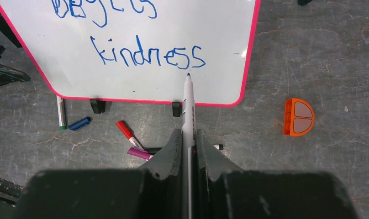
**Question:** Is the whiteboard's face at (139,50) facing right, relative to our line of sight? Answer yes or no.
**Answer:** No

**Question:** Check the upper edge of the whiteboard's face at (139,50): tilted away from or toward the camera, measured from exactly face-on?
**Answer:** Toward the camera

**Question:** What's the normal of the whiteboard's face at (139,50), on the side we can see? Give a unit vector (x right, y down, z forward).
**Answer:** (-0.15, 0.67, -0.73)

